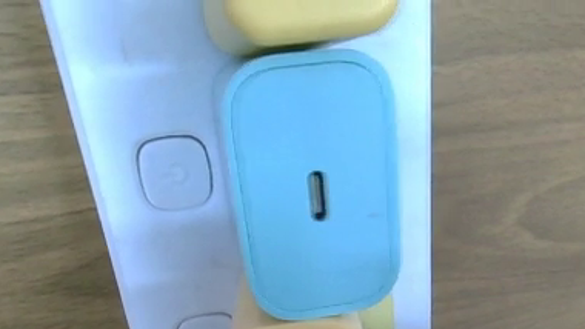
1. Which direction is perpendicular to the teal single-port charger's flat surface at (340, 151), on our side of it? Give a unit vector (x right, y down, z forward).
[0.11, 0.11, -0.99]
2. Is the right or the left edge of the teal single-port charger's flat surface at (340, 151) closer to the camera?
The left edge.
